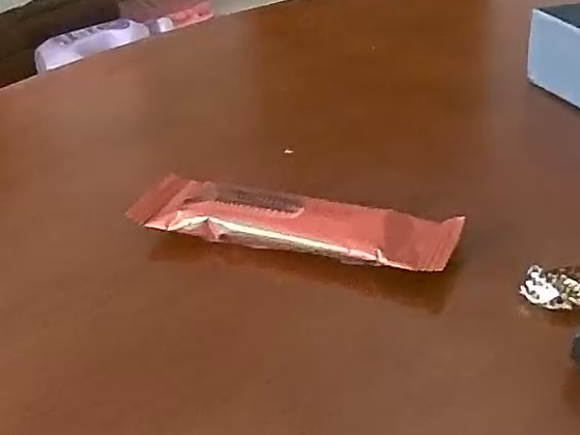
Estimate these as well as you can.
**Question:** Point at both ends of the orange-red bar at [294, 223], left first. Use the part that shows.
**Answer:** [129, 197] and [458, 255]

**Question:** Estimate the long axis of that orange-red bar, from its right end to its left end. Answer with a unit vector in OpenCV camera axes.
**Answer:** [-0.90, -0.16, 0.41]

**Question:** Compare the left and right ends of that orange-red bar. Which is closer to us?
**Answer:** The right end.

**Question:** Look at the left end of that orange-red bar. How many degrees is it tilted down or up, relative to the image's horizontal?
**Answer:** 10 degrees up.

